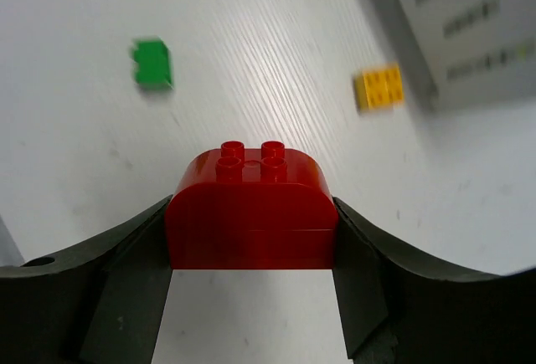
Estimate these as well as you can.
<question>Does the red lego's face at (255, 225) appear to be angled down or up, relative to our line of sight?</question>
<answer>down</answer>
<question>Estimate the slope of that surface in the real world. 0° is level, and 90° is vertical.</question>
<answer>19°</answer>
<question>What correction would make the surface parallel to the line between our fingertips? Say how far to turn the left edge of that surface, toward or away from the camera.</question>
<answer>turn it 1° toward the camera</answer>
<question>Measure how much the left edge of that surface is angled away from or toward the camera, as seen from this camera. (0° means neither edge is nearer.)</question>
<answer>4° away</answer>
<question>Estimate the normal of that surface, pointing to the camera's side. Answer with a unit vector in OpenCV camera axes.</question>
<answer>[-0.02, 0.41, -0.91]</answer>
